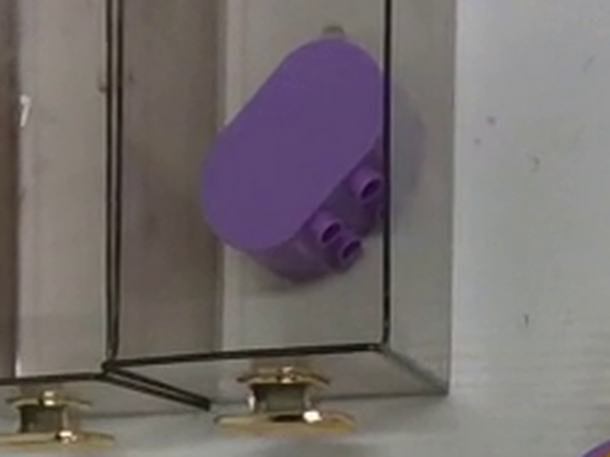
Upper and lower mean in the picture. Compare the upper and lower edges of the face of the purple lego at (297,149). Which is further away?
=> The upper edge.
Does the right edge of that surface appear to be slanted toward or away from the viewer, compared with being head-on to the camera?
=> Toward the viewer.
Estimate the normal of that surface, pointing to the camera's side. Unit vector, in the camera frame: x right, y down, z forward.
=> (-0.38, -0.28, -0.88)
